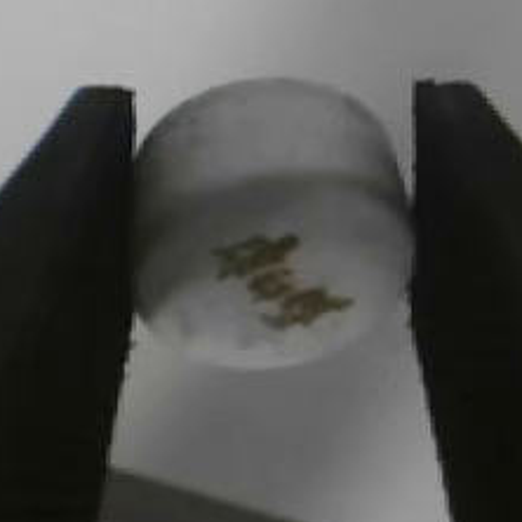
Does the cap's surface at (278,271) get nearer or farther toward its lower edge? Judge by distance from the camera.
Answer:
Farther.
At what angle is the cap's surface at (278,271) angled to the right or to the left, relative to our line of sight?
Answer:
Right by 4 deg.
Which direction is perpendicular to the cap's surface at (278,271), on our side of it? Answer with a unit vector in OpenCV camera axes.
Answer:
x=0.04, y=0.59, z=-0.81
